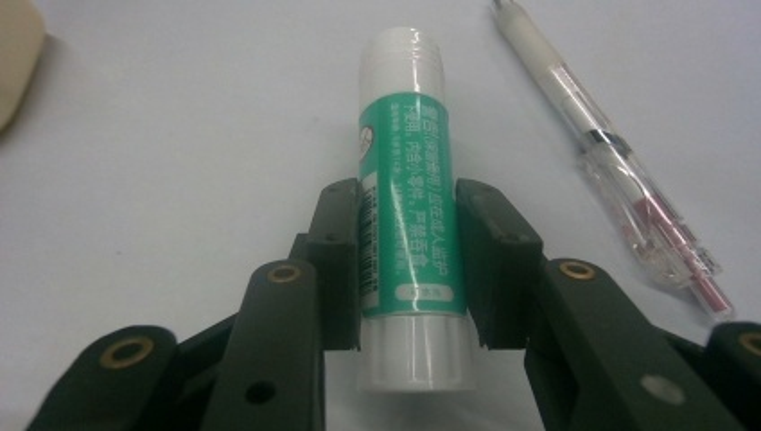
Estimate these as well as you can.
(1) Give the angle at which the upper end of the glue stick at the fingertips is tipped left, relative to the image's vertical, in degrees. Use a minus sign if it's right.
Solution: 1
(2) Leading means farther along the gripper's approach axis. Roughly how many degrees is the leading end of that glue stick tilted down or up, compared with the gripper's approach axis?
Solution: 53° up
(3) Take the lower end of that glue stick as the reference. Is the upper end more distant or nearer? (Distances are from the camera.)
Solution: more distant
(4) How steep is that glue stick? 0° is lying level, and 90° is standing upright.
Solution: 7°
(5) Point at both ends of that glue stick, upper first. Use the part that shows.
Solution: column 406, row 27 and column 411, row 390
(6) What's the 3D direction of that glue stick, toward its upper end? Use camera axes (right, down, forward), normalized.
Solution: [0.01, -0.94, 0.35]
